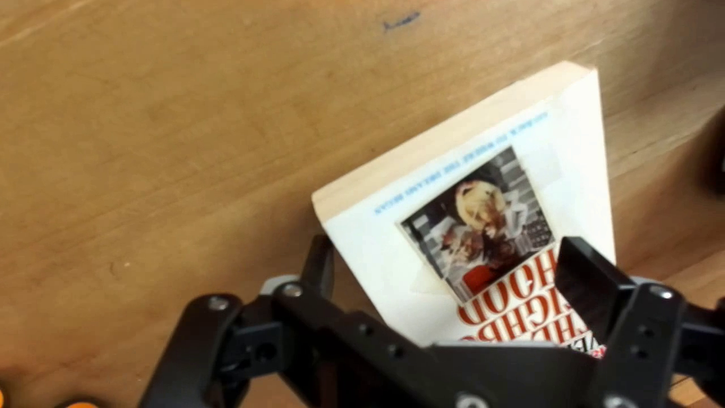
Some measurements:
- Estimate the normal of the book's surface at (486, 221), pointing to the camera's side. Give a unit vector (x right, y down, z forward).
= x=0.20, y=0.40, z=-0.89
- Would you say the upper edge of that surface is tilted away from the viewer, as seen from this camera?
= No.
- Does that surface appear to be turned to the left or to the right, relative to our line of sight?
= Right.
